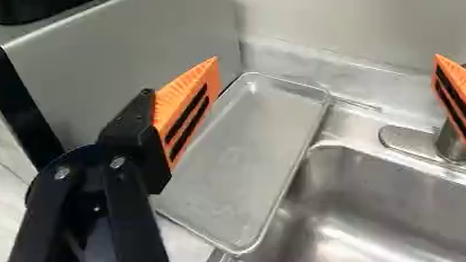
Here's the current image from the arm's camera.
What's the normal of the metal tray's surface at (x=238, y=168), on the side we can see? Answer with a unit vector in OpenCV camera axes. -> (-0.20, -0.66, -0.72)
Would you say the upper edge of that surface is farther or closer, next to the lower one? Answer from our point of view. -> farther
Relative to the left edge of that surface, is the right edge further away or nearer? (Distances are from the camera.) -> nearer
